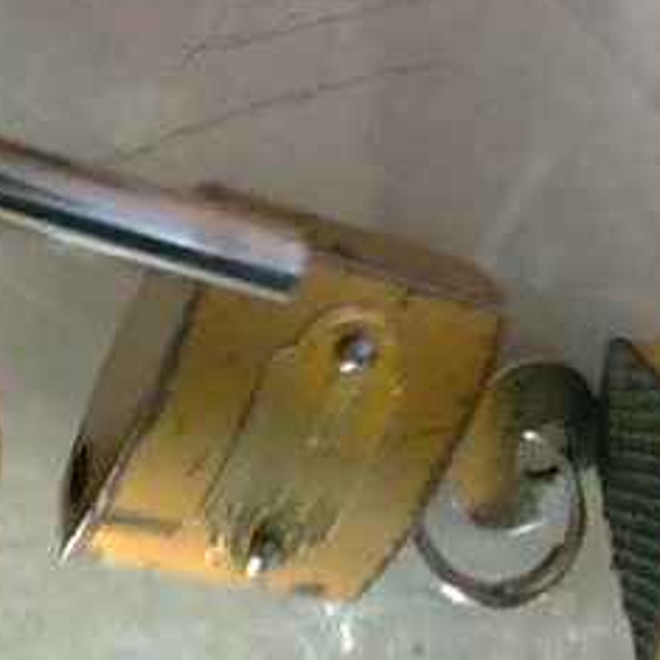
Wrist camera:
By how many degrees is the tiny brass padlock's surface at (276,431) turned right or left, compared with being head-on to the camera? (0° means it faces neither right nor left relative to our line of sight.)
7 degrees right

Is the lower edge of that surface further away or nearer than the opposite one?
further away

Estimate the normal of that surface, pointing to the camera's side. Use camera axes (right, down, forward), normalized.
(0.14, 0.50, -0.86)

